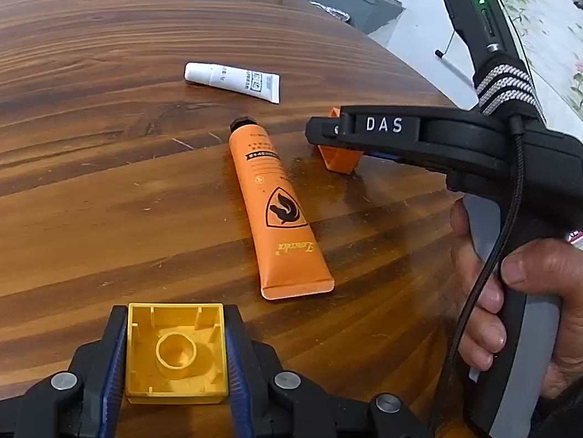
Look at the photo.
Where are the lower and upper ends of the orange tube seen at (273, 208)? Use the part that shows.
(299, 300) and (242, 117)
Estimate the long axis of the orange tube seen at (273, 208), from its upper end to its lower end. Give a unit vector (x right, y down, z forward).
x=0.28, y=0.84, z=-0.46
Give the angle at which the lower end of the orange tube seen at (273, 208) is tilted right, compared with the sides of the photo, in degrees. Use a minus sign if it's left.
17
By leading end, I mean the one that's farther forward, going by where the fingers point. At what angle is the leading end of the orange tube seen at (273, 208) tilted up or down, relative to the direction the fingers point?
44° up
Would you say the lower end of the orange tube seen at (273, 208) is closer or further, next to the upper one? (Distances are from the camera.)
Closer
